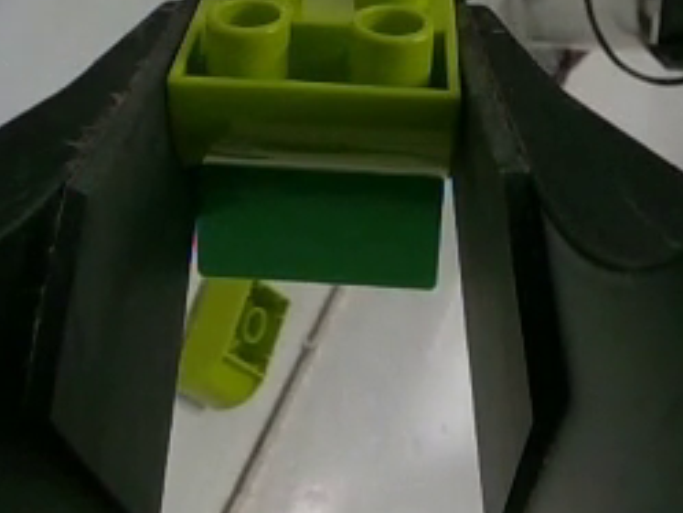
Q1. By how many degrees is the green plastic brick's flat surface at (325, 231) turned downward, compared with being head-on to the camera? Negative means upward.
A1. 44

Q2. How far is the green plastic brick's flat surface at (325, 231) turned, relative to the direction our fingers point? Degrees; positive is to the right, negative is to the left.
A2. -4

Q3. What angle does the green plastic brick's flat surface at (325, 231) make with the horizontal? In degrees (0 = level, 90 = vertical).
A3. 66 degrees

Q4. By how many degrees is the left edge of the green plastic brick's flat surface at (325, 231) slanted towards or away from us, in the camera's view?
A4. Away from us by 8 degrees

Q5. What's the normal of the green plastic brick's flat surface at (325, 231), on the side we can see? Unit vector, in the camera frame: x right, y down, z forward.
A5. (-0.08, 0.70, -0.71)

